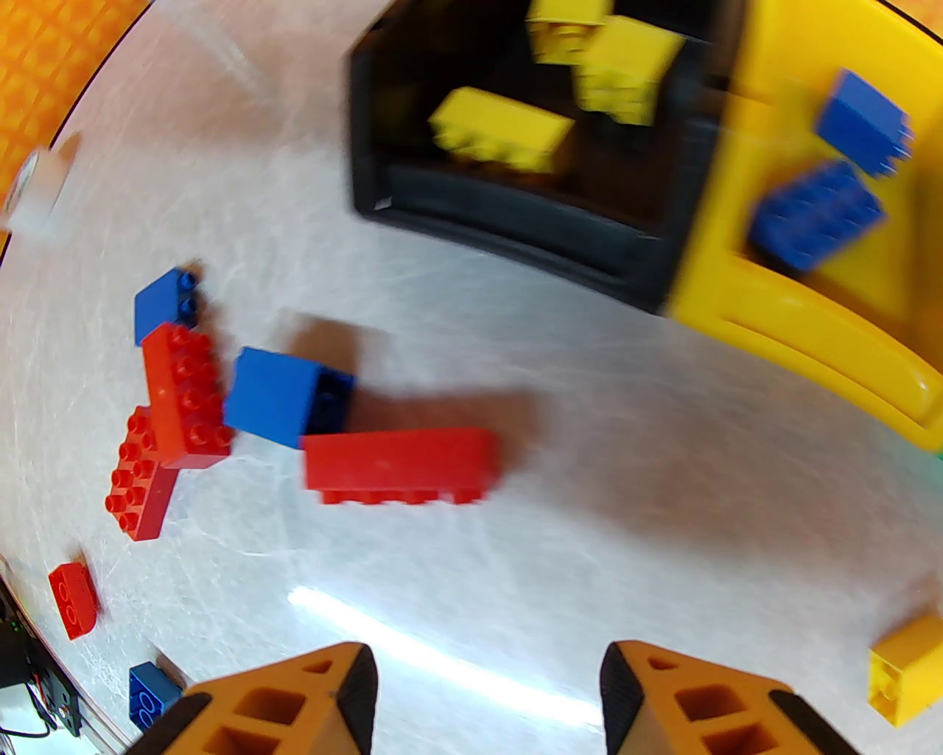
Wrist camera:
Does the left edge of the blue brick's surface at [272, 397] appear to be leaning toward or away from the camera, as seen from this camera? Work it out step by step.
Normal (right, down, forward): x=-0.23, y=-0.17, z=-0.96
Result: Away.
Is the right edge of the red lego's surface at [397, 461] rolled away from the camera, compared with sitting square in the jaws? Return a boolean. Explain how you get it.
Normal (right, down, forward): x=-0.23, y=-0.16, z=-0.96
Line between the fingertips: x=1.00, y=-0.01, z=-0.01
Result: False
